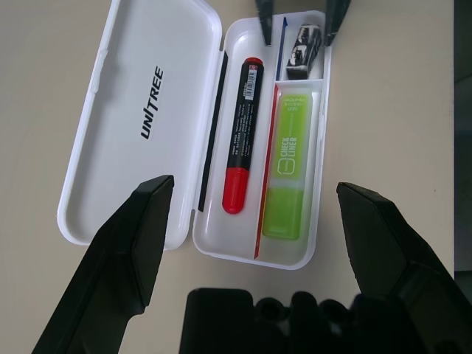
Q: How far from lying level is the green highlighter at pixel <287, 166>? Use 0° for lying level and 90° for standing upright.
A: 1°.
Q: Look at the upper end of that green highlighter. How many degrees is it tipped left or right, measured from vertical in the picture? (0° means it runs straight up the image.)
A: 6° right.
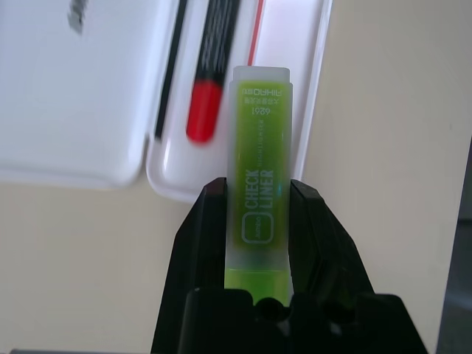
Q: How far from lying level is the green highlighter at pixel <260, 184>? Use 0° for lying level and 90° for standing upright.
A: 2°.
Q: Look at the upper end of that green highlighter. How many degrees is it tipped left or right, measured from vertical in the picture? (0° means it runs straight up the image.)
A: 2° right.
